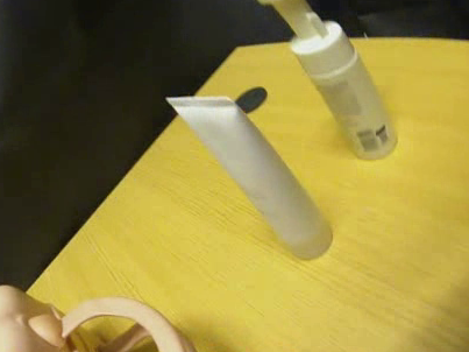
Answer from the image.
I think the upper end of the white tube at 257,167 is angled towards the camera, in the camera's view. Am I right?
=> yes
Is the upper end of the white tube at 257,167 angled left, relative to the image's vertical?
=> yes
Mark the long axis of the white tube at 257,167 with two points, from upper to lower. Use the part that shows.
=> 186,85 and 319,254
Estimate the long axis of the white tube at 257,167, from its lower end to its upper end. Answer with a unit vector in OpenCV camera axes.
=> (-0.50, -0.65, -0.57)
